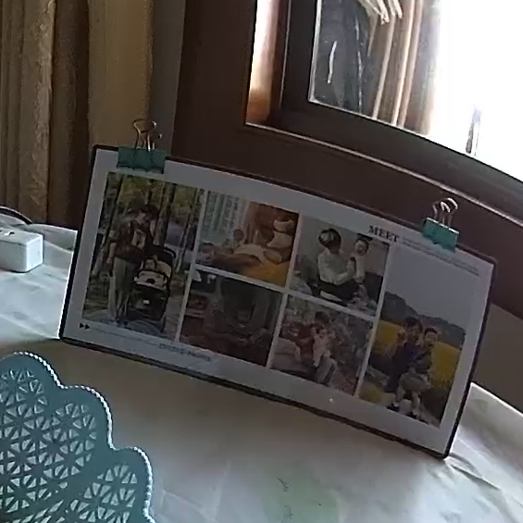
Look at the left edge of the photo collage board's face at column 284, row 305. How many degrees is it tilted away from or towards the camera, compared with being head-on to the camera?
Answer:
Towards by 5°
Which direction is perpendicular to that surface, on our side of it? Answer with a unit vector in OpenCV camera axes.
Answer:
x=0.05, y=-0.07, z=-1.00
